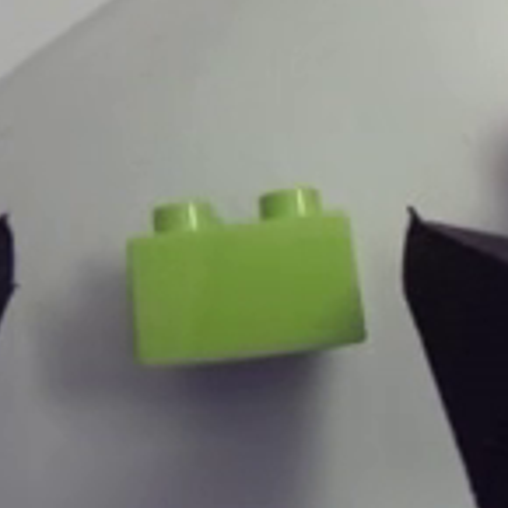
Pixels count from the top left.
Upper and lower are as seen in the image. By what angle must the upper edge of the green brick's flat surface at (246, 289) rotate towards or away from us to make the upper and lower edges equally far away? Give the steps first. Normal (right, down, forward): [-0.03, -0.05, -1.00]
Result: 0 degrees
